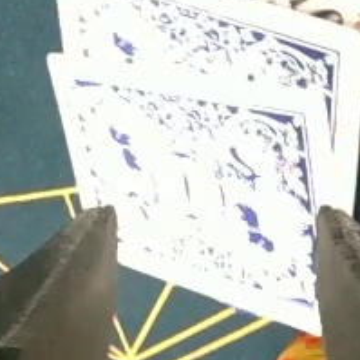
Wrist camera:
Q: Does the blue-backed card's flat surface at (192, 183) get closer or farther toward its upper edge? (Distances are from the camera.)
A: closer
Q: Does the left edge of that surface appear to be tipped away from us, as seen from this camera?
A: yep
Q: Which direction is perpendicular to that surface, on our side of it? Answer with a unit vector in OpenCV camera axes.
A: (-0.61, 0.44, -0.65)
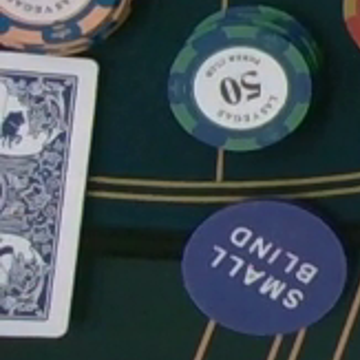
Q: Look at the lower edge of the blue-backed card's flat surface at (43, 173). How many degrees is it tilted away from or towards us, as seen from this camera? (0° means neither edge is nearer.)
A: away by 7 degrees
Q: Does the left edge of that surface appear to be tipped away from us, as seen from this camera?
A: yep
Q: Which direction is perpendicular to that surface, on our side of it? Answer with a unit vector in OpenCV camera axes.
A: (-0.44, 0.12, -0.89)
